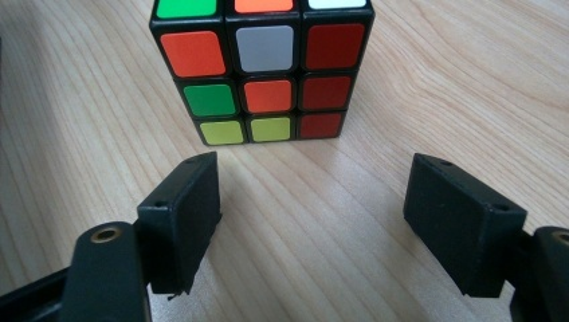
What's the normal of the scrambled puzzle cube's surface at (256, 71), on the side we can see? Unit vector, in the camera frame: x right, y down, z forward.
[0.08, 0.87, -0.49]
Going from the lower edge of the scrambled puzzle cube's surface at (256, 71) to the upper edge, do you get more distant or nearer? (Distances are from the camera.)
Nearer.
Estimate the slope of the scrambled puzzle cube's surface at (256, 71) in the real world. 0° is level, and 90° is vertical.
90°.
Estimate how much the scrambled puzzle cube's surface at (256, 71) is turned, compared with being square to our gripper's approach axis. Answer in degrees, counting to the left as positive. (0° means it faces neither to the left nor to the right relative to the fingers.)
-6
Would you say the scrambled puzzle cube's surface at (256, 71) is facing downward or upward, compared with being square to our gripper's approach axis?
Downward.
